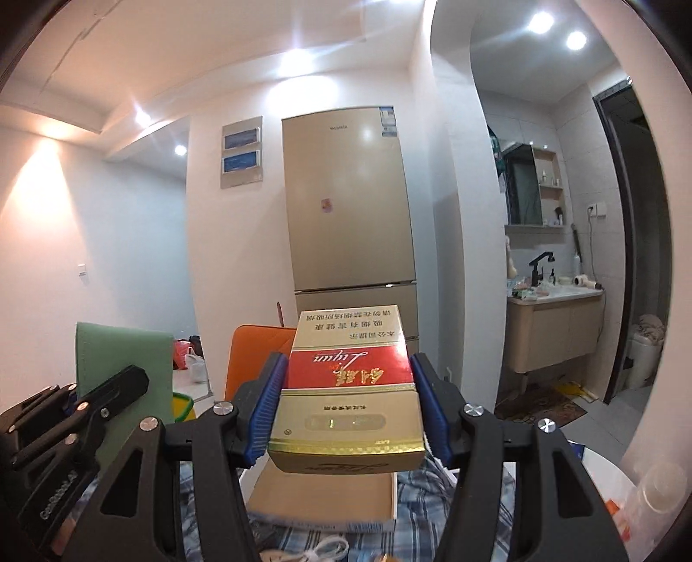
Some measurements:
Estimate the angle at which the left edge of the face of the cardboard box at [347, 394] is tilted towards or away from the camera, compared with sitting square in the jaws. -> Away by 7 degrees
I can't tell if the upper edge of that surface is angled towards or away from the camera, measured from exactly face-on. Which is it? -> Away
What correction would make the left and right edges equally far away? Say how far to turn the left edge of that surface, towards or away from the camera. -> Turn it towards the camera by 8 degrees
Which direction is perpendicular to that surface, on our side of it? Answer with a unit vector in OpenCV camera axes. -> (-0.12, -0.86, -0.50)
